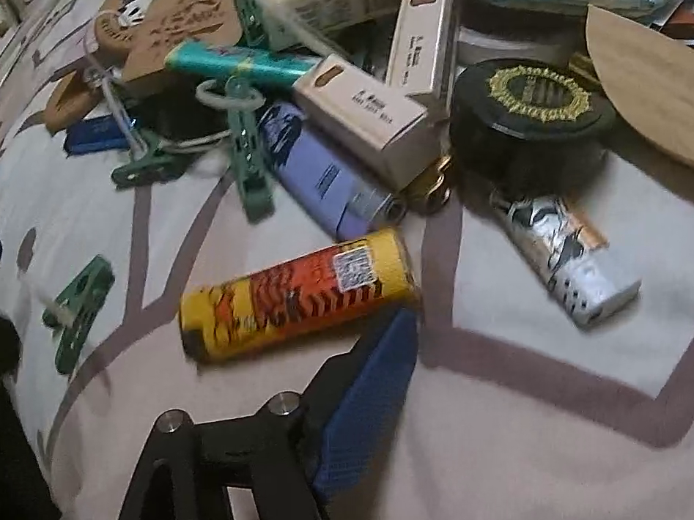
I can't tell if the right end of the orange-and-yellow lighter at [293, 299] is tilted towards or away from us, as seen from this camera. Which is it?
towards
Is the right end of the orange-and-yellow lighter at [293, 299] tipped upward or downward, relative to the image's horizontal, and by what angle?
up by 20°
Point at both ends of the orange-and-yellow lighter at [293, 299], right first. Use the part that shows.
[408, 257] and [181, 340]
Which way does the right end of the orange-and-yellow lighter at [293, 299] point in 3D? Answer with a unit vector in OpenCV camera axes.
[0.91, -0.33, -0.23]
